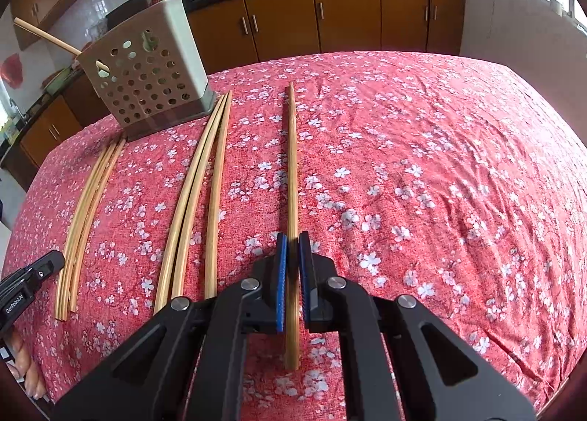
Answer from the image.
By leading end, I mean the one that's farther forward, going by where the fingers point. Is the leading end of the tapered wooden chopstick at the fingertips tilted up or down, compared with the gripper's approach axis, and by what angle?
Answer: 35 degrees up
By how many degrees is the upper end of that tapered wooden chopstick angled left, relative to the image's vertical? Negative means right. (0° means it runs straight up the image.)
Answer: 0
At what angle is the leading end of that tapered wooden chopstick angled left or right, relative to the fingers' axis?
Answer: 0 degrees
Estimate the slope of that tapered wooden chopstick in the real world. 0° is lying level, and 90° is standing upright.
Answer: 1 degree
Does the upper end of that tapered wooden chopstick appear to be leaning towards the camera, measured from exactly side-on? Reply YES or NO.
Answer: NO
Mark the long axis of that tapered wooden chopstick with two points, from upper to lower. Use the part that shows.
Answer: (292, 82) and (293, 370)
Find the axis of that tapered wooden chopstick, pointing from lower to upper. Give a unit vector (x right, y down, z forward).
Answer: (-0.01, -0.84, 0.54)
